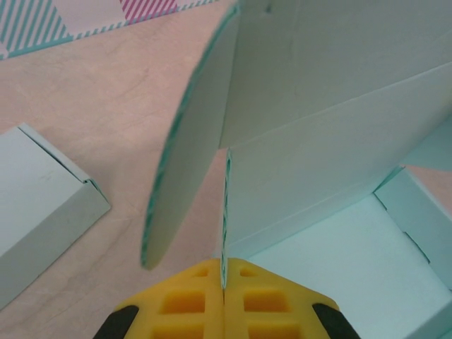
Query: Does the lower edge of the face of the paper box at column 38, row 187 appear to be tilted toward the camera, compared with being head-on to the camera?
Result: Yes.
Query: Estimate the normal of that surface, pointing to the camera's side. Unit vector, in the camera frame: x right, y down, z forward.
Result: x=-0.03, y=-0.56, z=-0.83
